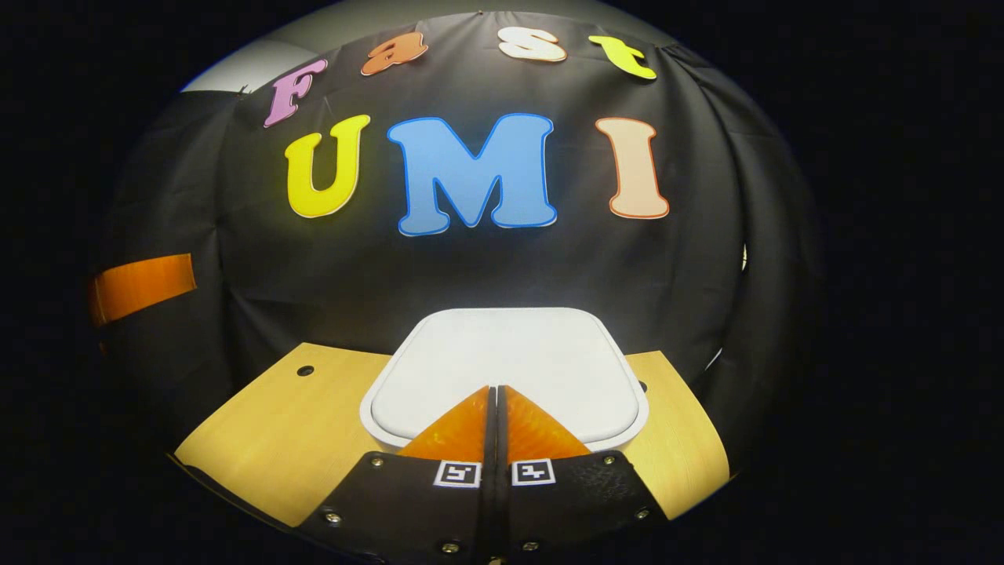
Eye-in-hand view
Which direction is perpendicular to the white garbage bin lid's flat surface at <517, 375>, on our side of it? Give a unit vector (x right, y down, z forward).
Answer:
x=0.00, y=-0.94, z=-0.34
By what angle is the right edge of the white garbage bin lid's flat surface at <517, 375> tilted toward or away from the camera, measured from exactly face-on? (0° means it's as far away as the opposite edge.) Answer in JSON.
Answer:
{"direction": "away", "degrees": 3}
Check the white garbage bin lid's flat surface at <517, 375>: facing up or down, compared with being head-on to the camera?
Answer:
up
